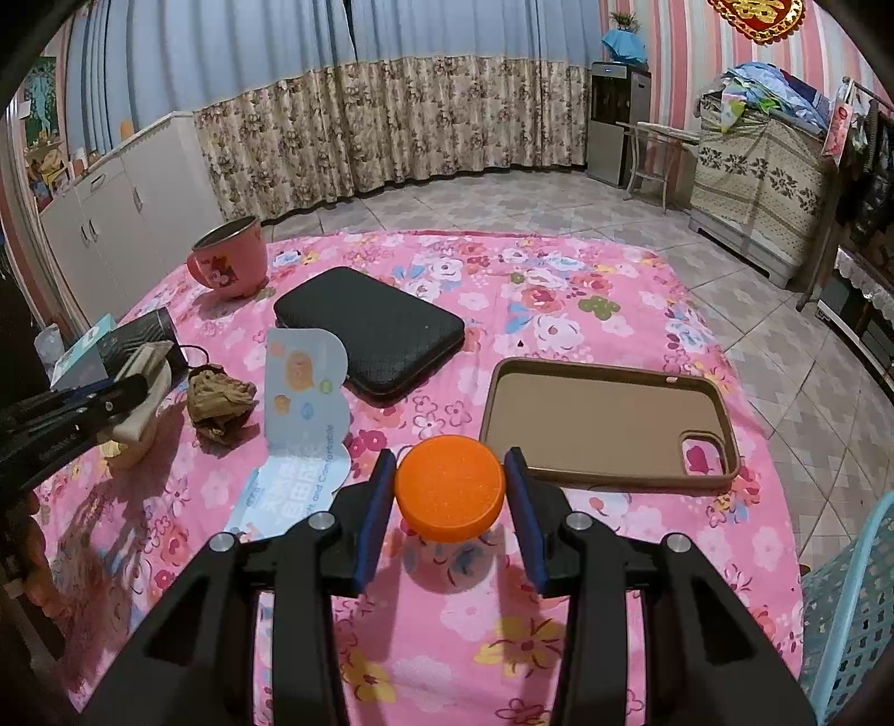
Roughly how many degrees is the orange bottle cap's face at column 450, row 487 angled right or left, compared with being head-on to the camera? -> 1 degree left
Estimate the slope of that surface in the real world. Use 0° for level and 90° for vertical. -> 4 degrees
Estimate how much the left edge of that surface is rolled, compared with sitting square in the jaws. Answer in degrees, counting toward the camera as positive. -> -1
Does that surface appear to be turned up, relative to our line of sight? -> yes
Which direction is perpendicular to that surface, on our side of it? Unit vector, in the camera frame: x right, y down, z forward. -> x=-0.02, y=-0.72, z=-0.70
